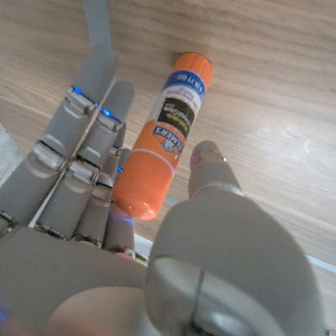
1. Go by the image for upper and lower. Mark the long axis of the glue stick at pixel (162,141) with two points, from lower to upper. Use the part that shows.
(130,215) and (199,54)
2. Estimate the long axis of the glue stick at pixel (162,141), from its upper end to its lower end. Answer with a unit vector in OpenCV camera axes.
x=-0.34, y=0.80, z=-0.50
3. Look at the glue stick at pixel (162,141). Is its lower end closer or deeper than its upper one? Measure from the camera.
Closer.
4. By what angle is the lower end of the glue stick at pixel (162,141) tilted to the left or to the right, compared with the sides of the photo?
23 deg to the left.
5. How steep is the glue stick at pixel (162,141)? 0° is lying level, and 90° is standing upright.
89 deg.
